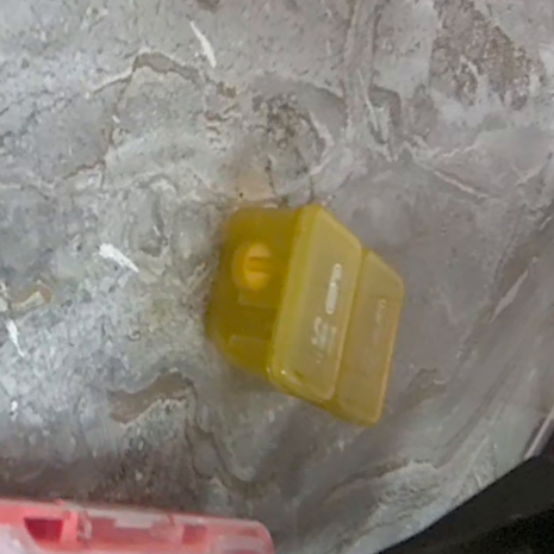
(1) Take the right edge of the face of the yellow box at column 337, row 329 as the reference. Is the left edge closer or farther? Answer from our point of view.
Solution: closer
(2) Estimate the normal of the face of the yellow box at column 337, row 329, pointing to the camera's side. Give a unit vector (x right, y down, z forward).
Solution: (0.85, 0.10, -0.51)
